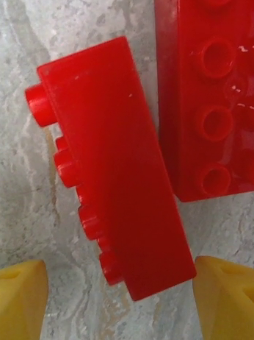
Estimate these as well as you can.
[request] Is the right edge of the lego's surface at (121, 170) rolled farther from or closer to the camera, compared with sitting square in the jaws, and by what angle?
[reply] 7 degrees farther from the camera
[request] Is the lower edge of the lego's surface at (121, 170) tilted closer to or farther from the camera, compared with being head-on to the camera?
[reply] Farther from the camera
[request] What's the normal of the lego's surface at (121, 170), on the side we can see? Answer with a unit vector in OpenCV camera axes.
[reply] (0.16, 0.35, -0.92)
